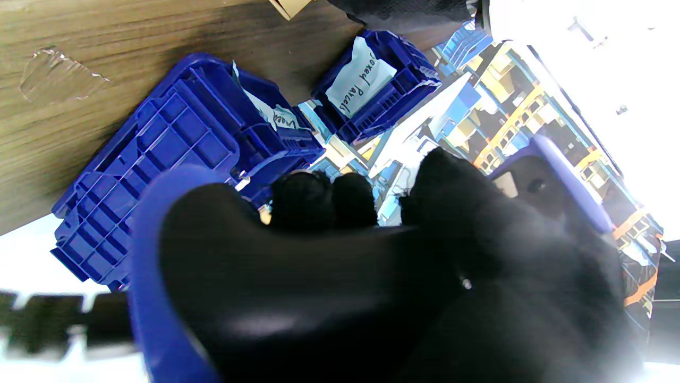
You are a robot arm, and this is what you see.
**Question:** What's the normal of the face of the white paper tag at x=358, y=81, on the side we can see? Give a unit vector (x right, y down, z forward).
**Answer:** (-0.37, 0.48, -0.80)

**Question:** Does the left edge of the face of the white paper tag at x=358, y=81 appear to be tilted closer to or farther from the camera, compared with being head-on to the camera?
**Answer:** farther

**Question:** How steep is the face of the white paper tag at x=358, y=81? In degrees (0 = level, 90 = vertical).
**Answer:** 80°

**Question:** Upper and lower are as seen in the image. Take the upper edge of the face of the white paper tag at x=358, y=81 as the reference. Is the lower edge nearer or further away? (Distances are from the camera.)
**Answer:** further away

